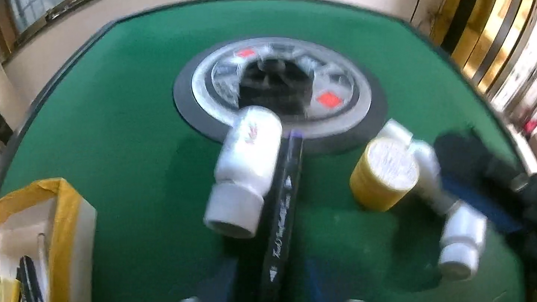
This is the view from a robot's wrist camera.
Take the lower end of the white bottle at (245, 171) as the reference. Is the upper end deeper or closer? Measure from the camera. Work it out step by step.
Ends: upper (262, 107); lower (230, 237)
Axis, lower to upper (right, down, forward): [0.18, -0.83, 0.52]
Result: deeper
